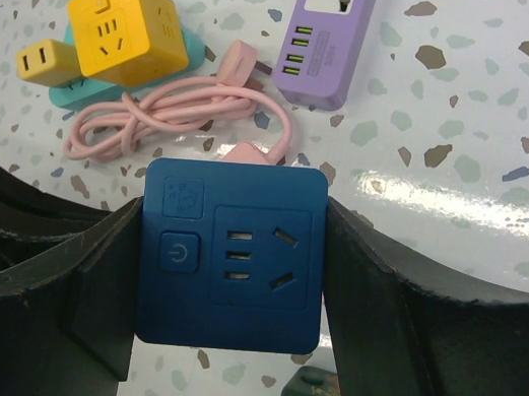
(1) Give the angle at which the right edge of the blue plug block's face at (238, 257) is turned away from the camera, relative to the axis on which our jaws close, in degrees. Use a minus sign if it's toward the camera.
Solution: -2
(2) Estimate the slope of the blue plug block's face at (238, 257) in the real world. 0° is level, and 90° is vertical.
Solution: 21 deg
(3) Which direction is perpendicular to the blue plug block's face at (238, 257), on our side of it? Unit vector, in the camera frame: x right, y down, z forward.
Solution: [0.04, -0.03, -1.00]
